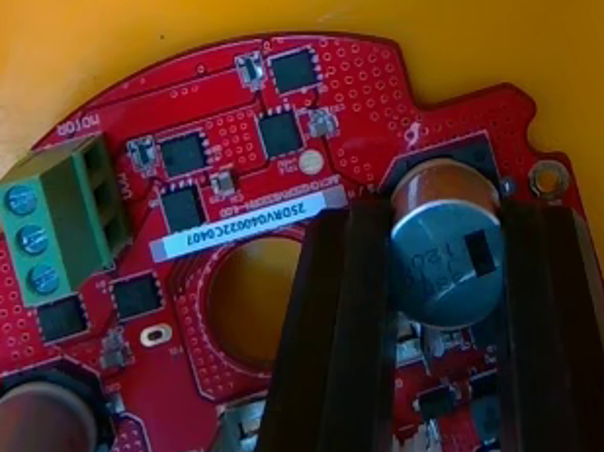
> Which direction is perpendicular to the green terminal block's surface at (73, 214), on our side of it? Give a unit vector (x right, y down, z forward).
[0.85, -0.02, -0.52]
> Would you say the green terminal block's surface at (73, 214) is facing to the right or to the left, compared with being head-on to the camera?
right
